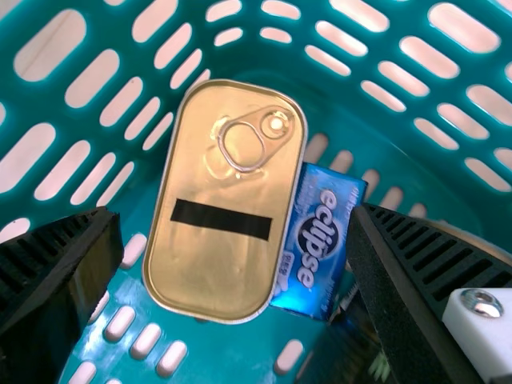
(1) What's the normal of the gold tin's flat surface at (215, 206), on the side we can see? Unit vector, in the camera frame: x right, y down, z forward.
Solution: [0.05, -0.02, -1.00]
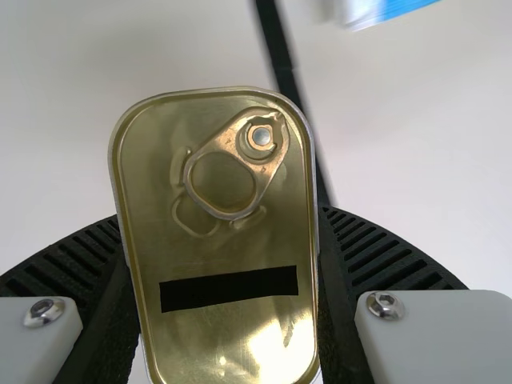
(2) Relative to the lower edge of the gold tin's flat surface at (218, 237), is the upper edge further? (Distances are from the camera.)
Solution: no
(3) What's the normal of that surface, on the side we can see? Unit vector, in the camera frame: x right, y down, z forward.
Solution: [0.10, 0.12, -0.99]
